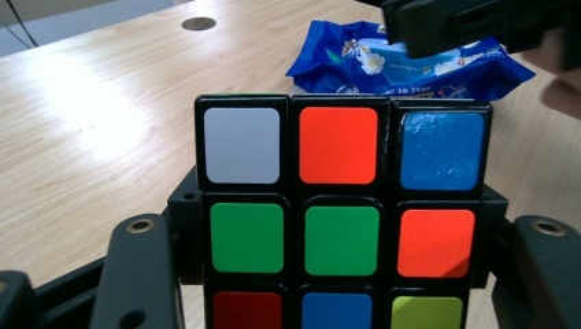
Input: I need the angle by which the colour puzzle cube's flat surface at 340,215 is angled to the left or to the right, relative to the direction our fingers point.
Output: left by 3°
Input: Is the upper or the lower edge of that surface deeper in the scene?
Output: lower
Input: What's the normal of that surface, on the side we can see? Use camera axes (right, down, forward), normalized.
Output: [-0.06, 0.13, -0.99]
